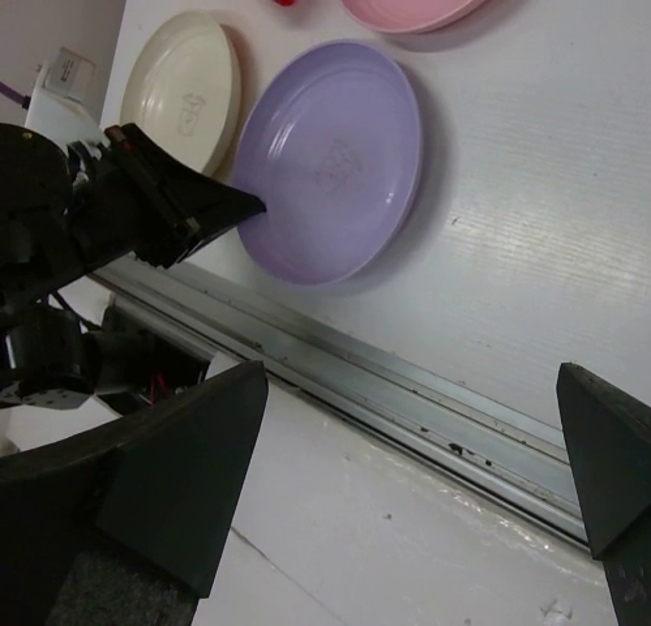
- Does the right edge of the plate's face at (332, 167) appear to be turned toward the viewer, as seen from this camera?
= yes
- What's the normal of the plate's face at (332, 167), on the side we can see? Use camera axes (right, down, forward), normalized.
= (-0.68, -0.04, -0.73)
